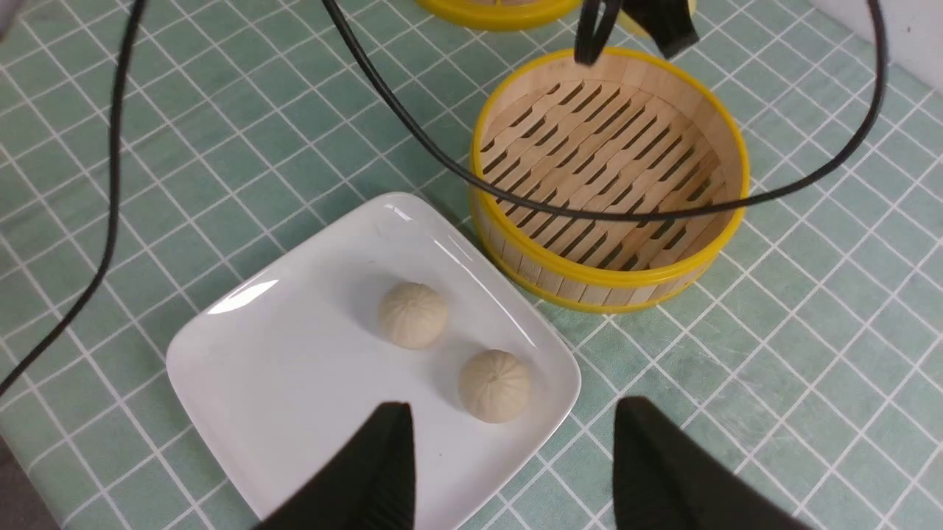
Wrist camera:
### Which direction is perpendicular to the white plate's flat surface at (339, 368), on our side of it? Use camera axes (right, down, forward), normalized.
x=0.03, y=-0.45, z=-0.89

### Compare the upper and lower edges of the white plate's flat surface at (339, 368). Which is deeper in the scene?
upper

